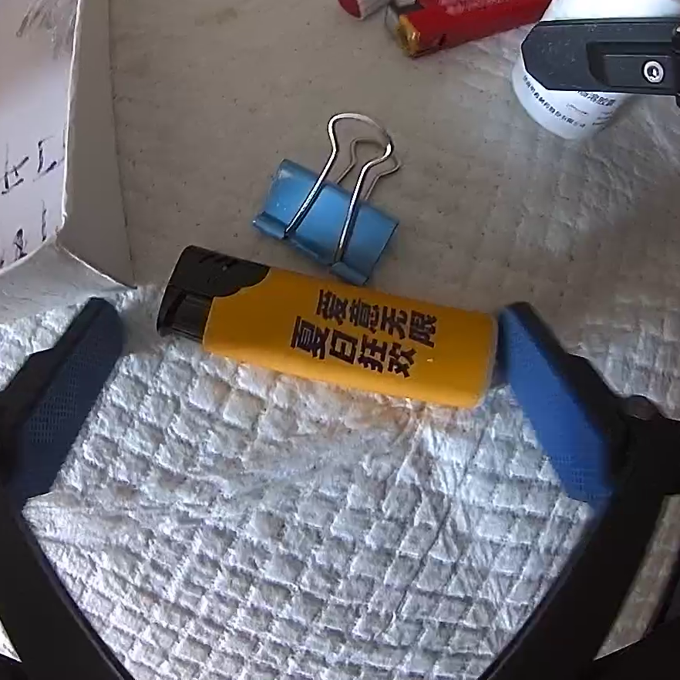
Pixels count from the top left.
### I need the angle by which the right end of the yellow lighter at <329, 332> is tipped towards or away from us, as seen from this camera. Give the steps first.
Ends: right <493, 368>; left <167, 285>
Axis, left to right (right, down, forward): x=0.97, y=0.25, z=0.03
Result: 0 degrees

